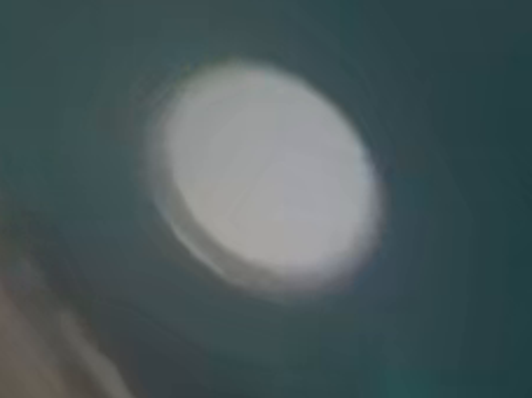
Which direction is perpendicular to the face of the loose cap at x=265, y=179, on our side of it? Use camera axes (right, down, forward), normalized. (0.17, -0.18, -0.97)
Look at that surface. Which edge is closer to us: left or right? the left edge
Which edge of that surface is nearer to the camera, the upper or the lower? the lower edge
